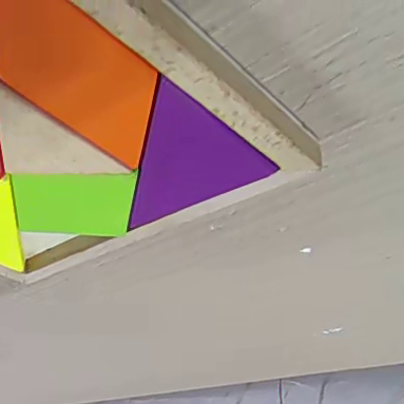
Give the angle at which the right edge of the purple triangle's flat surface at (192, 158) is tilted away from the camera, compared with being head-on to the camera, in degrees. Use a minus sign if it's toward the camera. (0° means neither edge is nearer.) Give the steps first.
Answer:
Normal (right, down, forward): (0.04, 0.86, -0.50)
Result: 4
